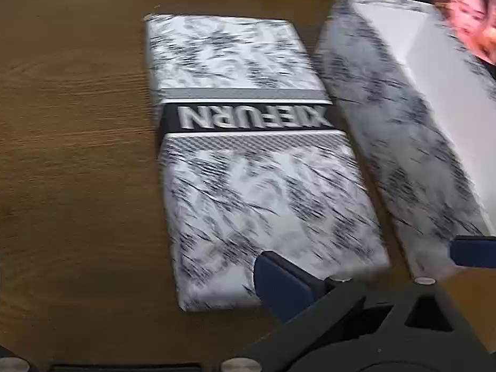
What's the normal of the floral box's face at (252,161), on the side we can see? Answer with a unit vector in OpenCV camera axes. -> (0.30, -0.49, -0.82)
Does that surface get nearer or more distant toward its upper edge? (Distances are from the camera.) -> More distant.
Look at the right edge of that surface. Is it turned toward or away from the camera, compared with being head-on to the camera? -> Away from the camera.
